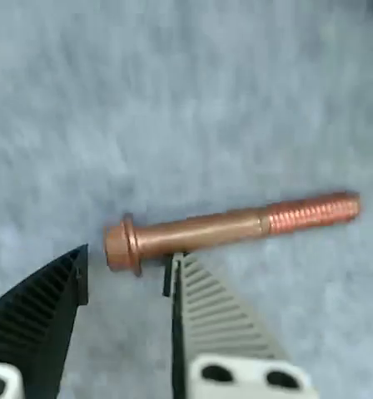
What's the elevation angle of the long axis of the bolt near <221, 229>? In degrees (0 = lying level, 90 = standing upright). 2°
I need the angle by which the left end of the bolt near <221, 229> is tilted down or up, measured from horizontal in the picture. down by 10°
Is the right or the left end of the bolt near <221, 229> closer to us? left
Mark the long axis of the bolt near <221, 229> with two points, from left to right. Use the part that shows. <104, 251> and <361, 204>
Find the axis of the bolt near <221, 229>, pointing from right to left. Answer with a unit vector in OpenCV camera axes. [-0.97, 0.19, -0.14]
